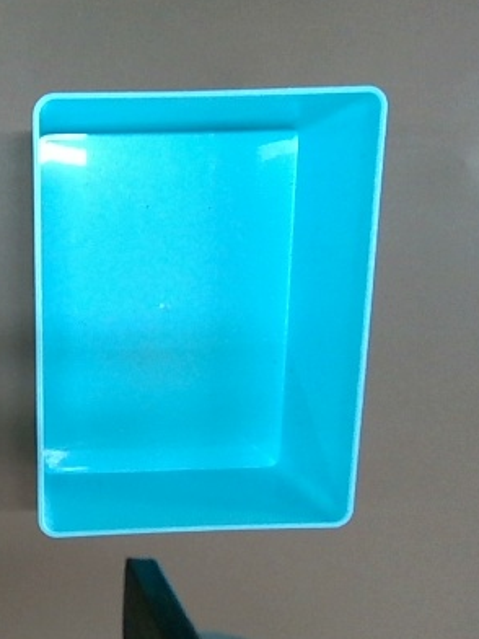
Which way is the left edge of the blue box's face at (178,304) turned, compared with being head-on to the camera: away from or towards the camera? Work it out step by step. Normal (right, down, forward): (0.37, 0.13, -0.92)
Result: Towards
